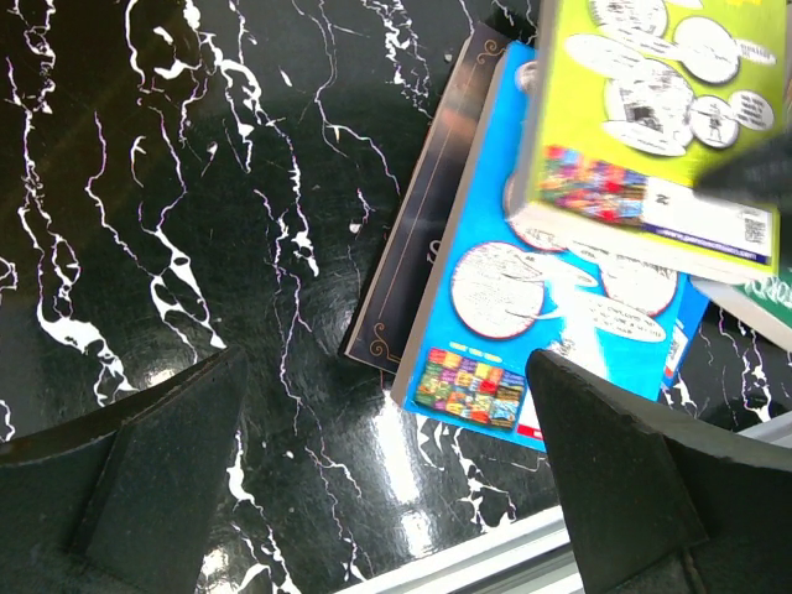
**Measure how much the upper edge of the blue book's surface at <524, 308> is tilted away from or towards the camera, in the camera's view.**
3° away.

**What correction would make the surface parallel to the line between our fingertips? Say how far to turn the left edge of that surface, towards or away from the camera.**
Turn it 10° away from the camera.

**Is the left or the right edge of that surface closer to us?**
Left.

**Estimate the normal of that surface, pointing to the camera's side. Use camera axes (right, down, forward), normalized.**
x=0.18, y=-0.06, z=-0.98

